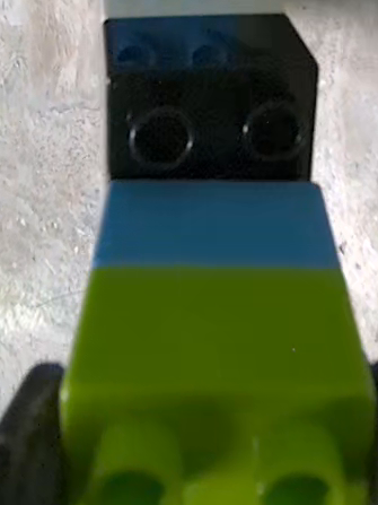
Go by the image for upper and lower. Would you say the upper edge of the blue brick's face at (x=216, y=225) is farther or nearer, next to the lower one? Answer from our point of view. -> farther
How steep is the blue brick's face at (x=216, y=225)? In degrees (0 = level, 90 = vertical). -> 76 degrees
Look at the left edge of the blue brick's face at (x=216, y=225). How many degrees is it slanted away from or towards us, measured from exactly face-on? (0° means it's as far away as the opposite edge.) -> 1 degree towards
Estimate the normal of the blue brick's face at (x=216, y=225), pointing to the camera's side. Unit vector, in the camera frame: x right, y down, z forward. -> (-0.01, -0.82, -0.58)
